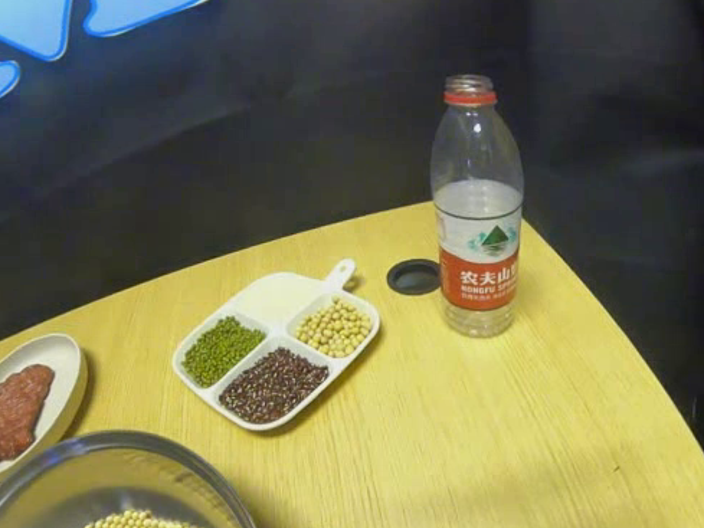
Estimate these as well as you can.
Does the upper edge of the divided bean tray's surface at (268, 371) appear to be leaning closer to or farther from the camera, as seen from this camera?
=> farther
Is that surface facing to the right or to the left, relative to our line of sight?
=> left
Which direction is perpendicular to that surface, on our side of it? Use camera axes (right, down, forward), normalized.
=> [-0.23, -0.79, -0.57]
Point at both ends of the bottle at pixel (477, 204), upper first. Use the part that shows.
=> (463, 75) and (479, 336)
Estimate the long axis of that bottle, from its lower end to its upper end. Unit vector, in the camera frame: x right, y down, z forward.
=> [-0.13, -0.93, -0.35]
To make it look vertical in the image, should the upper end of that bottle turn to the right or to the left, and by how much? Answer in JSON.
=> {"turn": "right", "degrees": 3}
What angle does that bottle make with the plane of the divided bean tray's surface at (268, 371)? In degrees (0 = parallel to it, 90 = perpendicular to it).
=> 74 deg
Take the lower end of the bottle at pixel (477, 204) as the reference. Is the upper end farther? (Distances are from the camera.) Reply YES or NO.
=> NO
